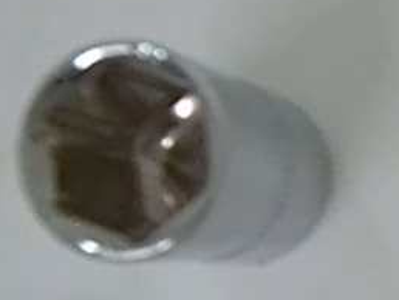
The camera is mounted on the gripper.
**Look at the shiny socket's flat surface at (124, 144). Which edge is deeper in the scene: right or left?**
left

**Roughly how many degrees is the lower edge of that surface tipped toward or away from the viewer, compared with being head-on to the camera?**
toward by 1 degree

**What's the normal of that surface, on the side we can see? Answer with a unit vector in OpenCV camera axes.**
[-0.28, -0.02, -0.96]

